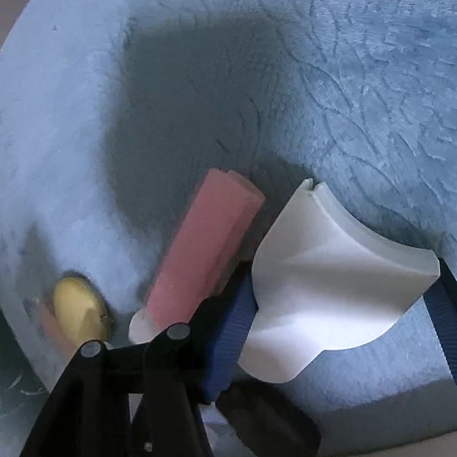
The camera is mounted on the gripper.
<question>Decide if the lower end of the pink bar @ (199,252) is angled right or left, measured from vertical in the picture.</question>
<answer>Left.</answer>
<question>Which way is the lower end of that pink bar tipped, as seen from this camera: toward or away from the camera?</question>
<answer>Away.</answer>
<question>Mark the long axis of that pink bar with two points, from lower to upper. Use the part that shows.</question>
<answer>(159,328) and (243,177)</answer>
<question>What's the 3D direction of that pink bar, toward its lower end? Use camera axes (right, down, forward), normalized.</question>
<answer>(-0.48, 0.77, 0.42)</answer>
